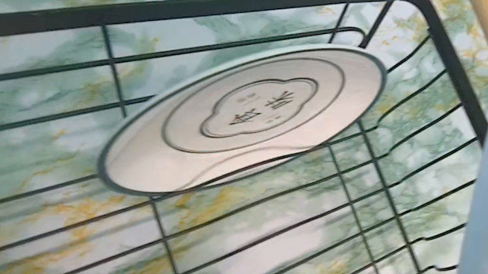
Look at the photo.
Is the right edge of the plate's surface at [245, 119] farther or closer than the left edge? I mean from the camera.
Farther
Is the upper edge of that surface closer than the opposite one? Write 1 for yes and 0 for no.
1
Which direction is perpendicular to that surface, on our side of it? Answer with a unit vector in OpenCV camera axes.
(0.33, 0.85, -0.41)
